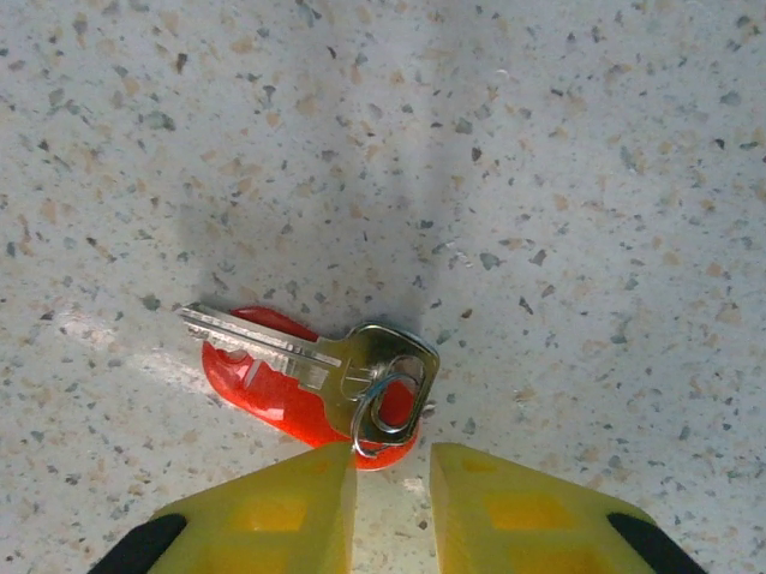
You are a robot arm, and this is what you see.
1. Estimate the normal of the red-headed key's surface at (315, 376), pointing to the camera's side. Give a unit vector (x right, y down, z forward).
[-0.07, 0.04, -1.00]
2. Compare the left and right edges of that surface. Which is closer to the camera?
the right edge
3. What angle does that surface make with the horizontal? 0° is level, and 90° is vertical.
7 degrees
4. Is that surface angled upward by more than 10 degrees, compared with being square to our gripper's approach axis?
yep
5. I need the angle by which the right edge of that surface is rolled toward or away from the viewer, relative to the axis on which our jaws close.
toward the viewer by 3 degrees
